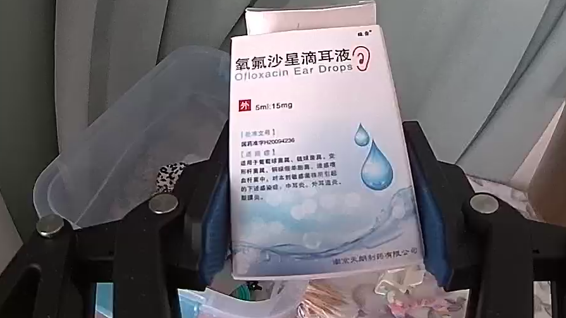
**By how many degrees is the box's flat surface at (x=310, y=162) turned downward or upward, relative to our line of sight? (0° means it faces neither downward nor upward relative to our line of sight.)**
14 degrees up.

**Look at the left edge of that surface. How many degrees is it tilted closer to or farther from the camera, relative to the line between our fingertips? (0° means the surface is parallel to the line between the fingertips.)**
3 degrees farther.

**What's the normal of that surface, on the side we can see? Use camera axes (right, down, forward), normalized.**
[-0.12, -0.25, -0.96]

